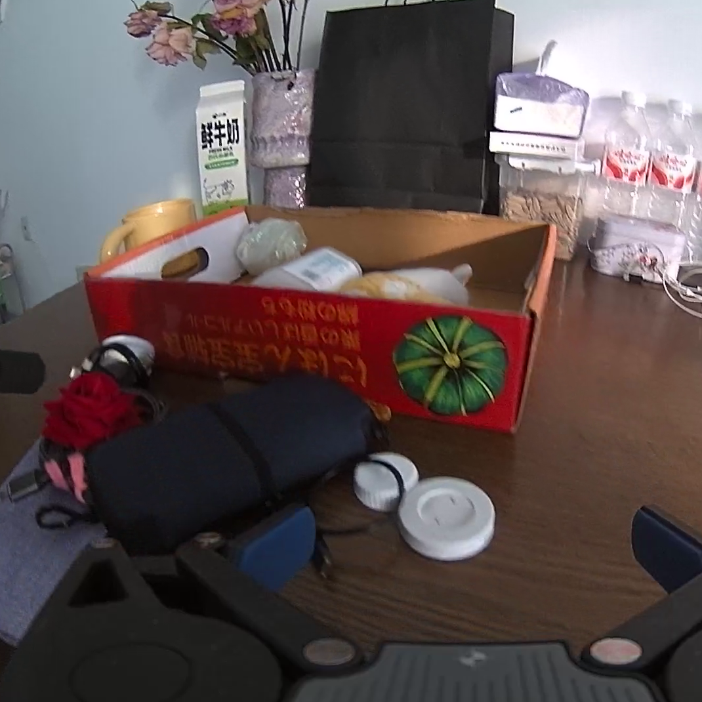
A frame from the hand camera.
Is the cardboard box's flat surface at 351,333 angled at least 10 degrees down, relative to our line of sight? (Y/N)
Y
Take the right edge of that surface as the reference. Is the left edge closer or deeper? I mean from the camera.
Deeper.
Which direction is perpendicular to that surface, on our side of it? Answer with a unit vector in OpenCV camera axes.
(-0.39, 0.47, -0.79)
